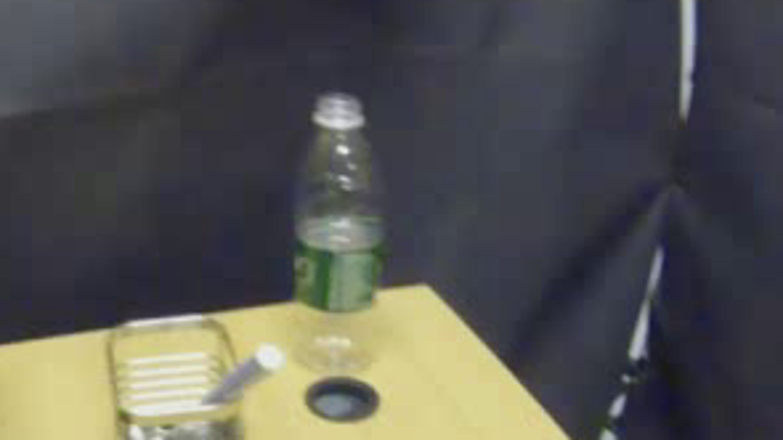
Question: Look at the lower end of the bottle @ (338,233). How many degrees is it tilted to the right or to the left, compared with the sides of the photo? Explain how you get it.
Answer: Ends: lower (328,372); upper (340,94)
Result: 2 degrees left

